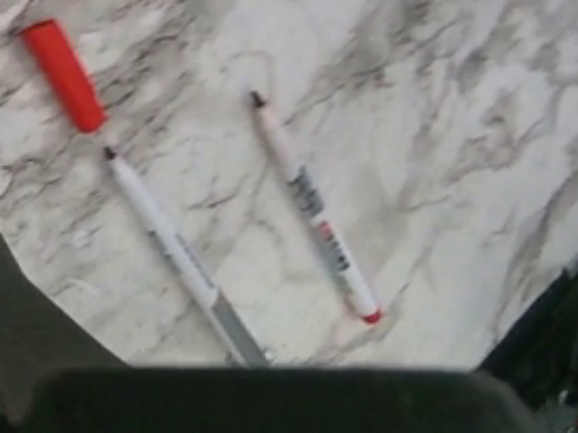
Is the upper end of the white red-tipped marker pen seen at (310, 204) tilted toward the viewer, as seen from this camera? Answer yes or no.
Yes
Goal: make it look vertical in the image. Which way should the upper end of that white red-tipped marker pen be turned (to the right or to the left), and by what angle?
Turn it right by 27°
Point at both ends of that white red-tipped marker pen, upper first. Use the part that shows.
(252, 92) and (372, 324)
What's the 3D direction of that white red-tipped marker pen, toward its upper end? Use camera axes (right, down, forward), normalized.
[-0.34, -0.68, -0.65]
